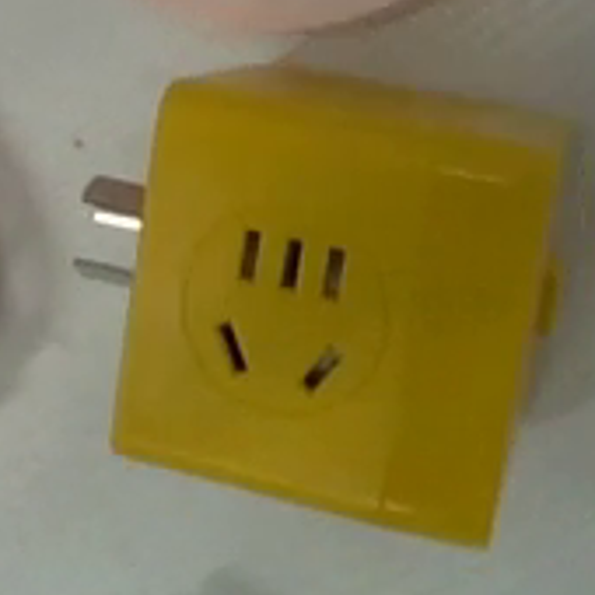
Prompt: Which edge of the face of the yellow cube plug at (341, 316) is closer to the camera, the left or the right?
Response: Right.

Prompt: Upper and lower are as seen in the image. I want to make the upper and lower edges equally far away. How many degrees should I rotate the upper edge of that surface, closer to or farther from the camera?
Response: Turn it farther from the camera by 13 degrees.

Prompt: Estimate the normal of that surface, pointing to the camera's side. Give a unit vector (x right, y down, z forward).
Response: [-0.25, 0.20, -0.95]

